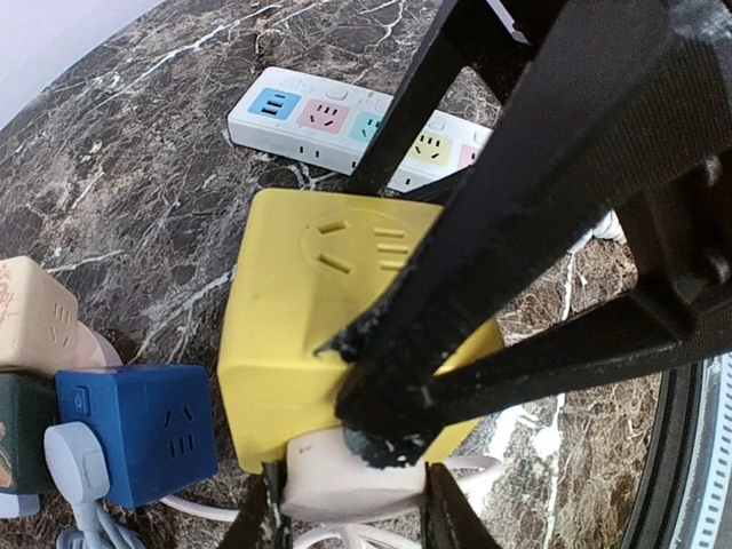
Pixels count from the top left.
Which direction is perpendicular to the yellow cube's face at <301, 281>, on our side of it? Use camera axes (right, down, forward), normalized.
[0.18, -0.74, -0.65]
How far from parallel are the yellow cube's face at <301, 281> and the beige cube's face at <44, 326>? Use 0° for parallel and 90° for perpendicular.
79°
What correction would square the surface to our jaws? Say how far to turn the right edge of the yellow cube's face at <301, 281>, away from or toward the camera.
turn it 11° toward the camera
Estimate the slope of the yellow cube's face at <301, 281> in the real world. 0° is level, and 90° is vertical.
23°
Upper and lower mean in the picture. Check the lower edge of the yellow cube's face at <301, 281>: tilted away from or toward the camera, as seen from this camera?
toward
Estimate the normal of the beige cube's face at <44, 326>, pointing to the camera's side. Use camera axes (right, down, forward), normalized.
[0.99, -0.12, 0.10]
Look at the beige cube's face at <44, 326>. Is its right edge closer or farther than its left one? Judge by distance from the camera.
farther
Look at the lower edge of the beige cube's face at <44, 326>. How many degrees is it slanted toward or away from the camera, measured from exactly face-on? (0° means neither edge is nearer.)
6° toward
